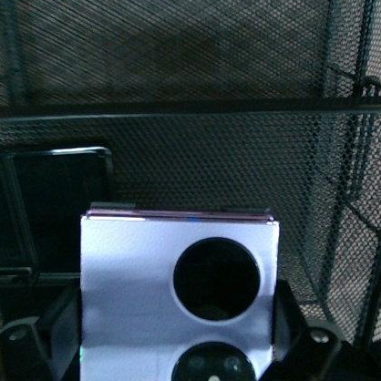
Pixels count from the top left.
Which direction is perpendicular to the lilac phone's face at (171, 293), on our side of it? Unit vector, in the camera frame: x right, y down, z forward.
[-0.05, 0.14, -0.99]

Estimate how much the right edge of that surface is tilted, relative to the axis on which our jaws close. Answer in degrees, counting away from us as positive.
-1

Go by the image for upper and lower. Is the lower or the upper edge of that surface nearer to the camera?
the upper edge

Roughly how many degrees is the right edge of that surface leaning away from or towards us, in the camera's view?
towards us by 6 degrees

